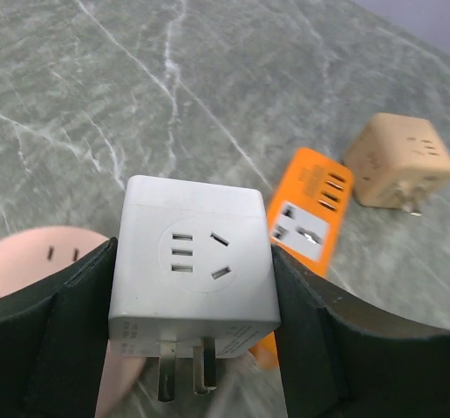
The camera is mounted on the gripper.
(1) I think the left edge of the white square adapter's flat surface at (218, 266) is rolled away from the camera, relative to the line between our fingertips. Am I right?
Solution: no
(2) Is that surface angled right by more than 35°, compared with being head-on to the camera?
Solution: no
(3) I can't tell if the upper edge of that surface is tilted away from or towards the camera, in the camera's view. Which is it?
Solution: away from the camera
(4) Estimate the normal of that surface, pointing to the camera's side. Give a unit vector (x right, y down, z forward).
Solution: [0.26, -0.55, -0.79]
